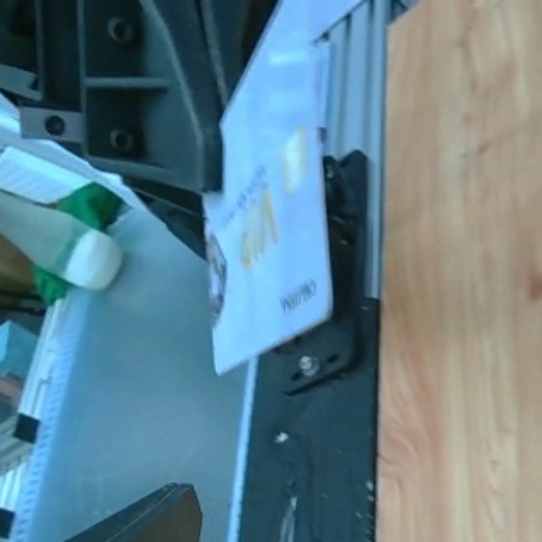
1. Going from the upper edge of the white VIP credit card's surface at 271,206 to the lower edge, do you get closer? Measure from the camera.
Yes
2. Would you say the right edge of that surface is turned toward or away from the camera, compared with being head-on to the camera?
Toward the camera
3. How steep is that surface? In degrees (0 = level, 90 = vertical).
28°
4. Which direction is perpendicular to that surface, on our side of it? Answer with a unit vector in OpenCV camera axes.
[-0.94, -0.07, -0.33]
